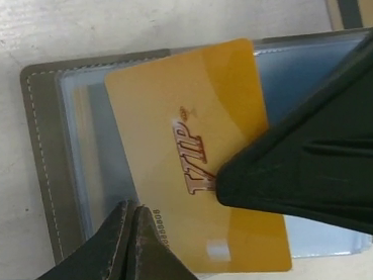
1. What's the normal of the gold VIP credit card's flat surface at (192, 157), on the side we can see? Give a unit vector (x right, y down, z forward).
[-0.23, 0.26, -0.94]
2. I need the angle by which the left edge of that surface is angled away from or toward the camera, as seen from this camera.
Away from the camera by 13°.
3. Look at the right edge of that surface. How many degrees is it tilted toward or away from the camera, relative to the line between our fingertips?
Toward the camera by 18°.
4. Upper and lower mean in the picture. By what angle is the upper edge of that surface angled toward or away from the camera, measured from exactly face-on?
Toward the camera by 18°.
